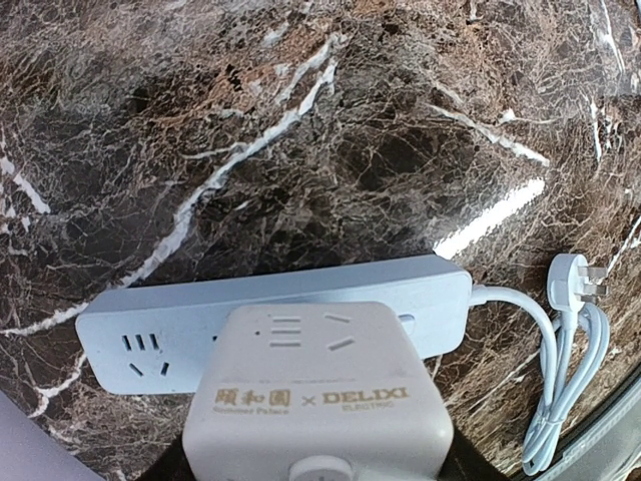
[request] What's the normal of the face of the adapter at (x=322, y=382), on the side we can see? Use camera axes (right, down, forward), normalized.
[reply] x=0.01, y=-0.96, z=-0.27
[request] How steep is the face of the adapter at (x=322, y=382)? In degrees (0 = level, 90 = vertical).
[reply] 87°
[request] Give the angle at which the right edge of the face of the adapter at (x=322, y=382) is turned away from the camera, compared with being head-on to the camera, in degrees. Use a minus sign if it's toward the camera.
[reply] 2
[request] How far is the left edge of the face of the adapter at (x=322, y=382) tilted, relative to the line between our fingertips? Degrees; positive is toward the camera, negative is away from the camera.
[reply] 2
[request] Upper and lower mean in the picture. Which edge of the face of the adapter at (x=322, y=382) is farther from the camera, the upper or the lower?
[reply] The upper edge
